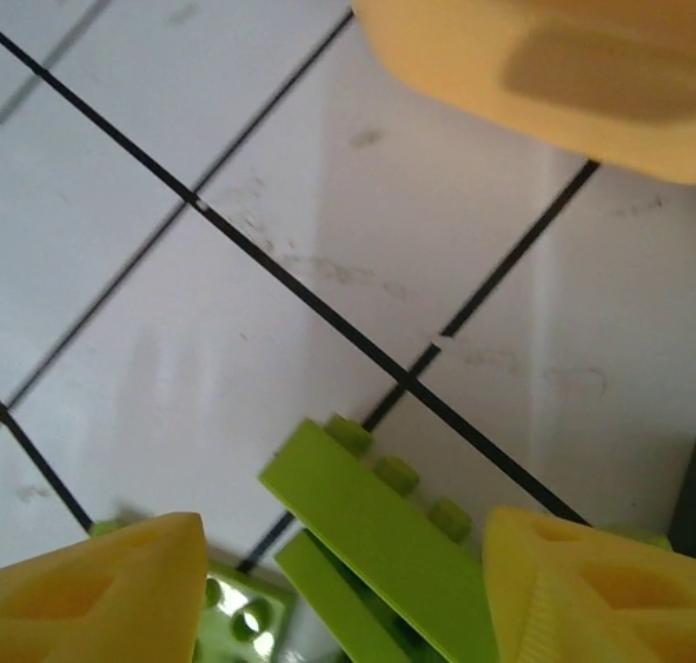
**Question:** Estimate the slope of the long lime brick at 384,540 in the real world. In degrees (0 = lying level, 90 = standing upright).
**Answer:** 1°.

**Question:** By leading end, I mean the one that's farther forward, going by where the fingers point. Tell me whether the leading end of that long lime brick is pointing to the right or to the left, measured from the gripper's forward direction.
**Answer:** Left.

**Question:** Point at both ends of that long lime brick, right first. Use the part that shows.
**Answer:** 500,654 and 285,441

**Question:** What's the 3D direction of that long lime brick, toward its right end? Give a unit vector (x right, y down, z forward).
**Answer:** x=0.72, y=0.60, z=-0.34

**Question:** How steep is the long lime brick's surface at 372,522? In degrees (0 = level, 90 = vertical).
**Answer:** 12°.

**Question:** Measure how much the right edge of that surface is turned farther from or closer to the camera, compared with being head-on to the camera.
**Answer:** 4° closer.

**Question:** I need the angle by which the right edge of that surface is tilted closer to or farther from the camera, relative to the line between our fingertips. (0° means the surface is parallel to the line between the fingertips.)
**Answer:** 7° closer.

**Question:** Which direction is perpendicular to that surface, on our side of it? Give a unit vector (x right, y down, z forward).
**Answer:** x=-0.11, y=-0.42, z=-0.90

